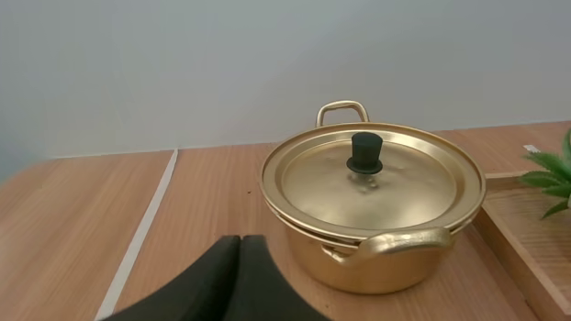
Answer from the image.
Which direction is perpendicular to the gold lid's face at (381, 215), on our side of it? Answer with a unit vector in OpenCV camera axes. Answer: (-0.06, -0.86, -0.50)
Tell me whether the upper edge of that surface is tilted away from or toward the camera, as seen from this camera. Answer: away
